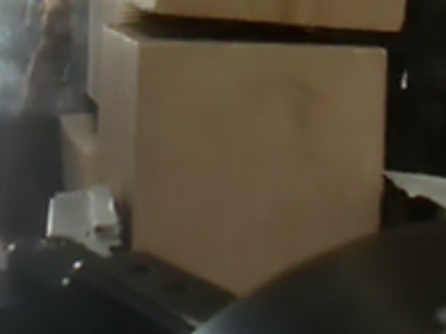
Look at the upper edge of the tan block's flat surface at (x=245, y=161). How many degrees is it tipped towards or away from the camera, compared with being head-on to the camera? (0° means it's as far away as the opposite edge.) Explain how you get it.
Normal (right, down, forward): (0.19, 0.21, -0.96)
Result: 12° towards the camera.
